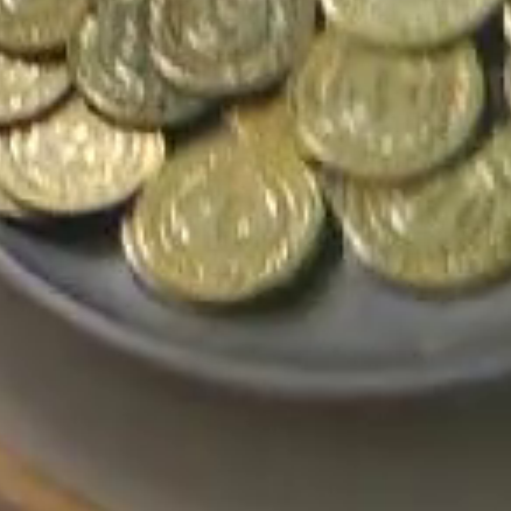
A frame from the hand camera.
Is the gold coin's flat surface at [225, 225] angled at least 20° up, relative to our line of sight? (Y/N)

Y

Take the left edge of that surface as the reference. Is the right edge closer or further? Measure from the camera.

closer

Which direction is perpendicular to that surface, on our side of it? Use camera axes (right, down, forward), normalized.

(-0.35, -0.45, -0.82)

